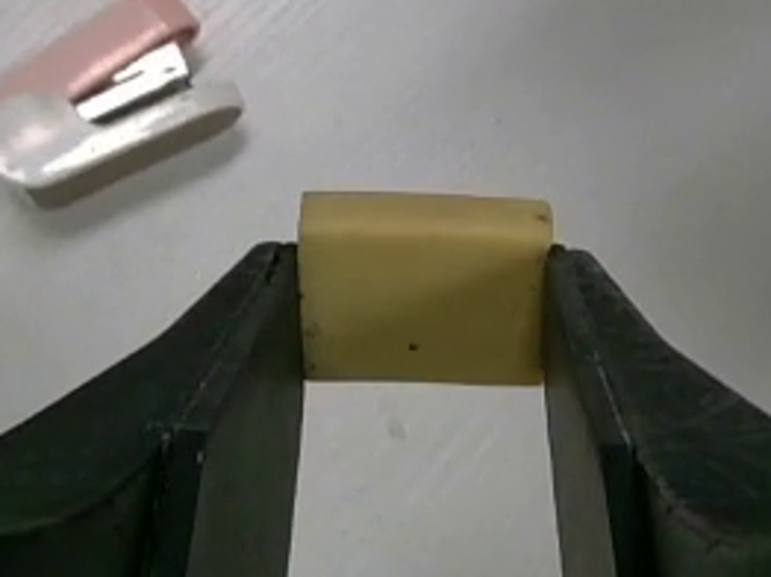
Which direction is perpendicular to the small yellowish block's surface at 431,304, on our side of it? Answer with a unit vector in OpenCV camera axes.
[0.02, 0.40, -0.92]
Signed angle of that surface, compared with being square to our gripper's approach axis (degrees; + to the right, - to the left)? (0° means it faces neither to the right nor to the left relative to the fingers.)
6
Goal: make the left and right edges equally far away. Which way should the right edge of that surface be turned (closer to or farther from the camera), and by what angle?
Turn it closer to the camera by 3 deg.
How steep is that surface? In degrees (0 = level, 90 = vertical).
32 deg.
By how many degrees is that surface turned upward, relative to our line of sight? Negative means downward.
-25
